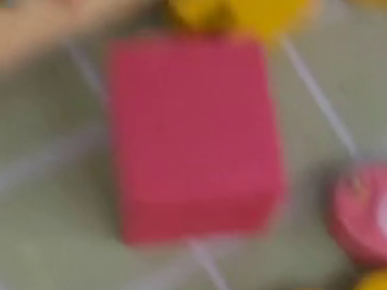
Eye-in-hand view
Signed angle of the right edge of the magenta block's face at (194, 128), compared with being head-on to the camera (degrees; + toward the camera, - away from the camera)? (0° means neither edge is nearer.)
-1
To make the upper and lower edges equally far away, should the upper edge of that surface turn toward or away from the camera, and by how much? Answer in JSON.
{"turn": "toward", "degrees": 26}
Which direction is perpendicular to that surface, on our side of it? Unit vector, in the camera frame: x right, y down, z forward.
[0.02, -0.43, -0.90]
